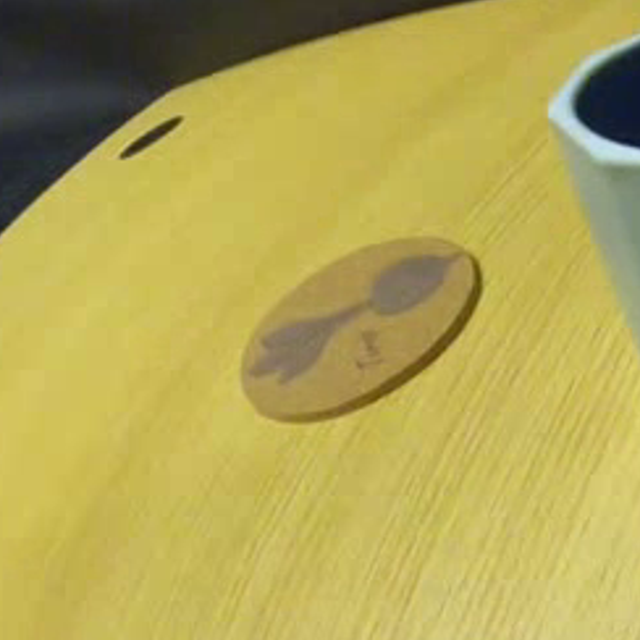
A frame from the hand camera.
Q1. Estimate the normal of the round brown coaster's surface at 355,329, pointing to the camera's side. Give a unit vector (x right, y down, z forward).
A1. (-0.52, -0.66, -0.54)

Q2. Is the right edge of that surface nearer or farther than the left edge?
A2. Nearer

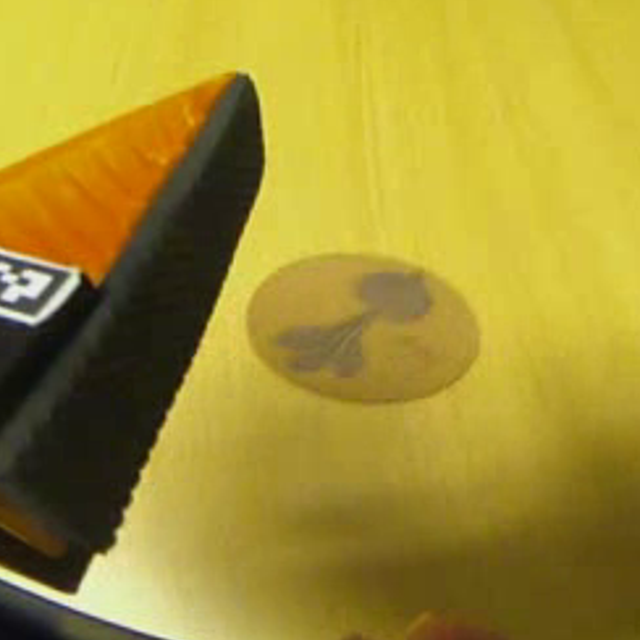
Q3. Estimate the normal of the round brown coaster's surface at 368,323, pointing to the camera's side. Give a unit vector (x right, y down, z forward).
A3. (0.10, -0.45, -0.89)

